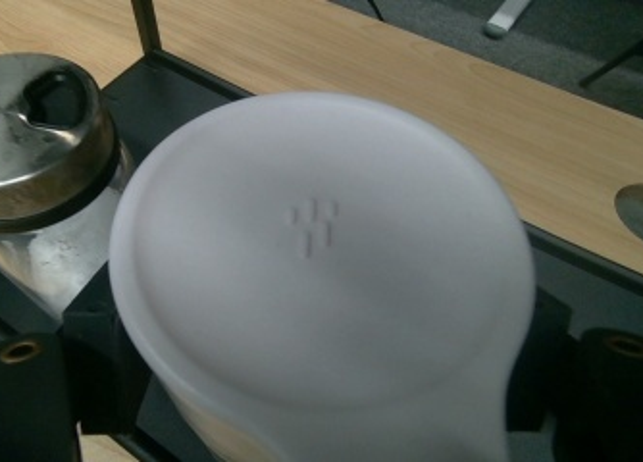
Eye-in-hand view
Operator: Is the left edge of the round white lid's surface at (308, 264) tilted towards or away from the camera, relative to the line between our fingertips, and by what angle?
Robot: Away by 2°.
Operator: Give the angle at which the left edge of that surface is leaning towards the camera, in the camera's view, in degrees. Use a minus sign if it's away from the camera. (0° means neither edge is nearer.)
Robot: 6
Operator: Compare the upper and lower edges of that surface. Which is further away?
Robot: Upper.
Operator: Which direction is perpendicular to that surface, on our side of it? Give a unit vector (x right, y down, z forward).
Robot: (0.11, -0.54, -0.84)
